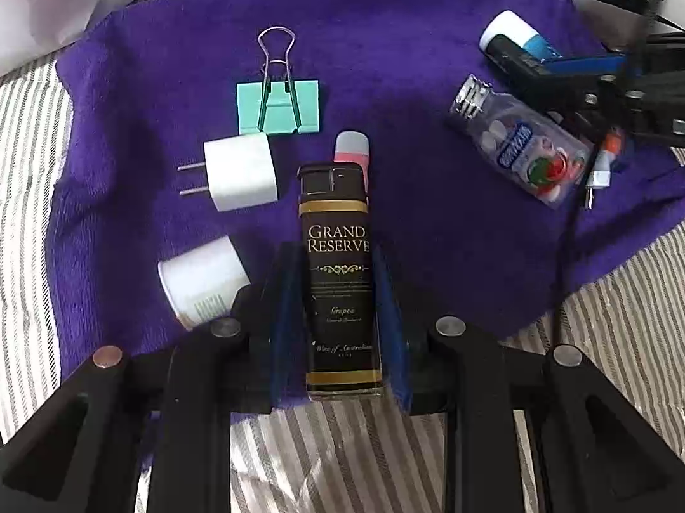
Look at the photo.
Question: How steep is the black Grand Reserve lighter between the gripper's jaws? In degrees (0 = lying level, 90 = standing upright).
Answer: 0°.

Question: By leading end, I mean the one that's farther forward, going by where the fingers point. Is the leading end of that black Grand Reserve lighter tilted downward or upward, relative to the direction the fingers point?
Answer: Up.

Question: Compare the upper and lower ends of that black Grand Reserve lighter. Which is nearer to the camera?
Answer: Lower.

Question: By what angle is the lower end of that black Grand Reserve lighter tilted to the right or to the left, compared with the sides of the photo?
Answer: 4° right.

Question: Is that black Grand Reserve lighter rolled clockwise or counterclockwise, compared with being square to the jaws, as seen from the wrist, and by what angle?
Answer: 5° CCW.

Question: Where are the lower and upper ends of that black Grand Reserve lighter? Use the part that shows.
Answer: [347, 396] and [330, 132]

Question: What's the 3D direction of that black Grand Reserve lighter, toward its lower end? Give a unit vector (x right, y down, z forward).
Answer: (0.07, 0.97, -0.24)

